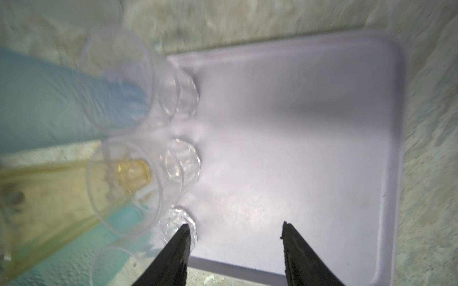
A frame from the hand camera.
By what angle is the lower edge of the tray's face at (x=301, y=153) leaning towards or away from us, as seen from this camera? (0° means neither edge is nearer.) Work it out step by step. Normal (right, down, forward): [-0.29, 0.11, -0.95]
Result: away from us by 10 deg
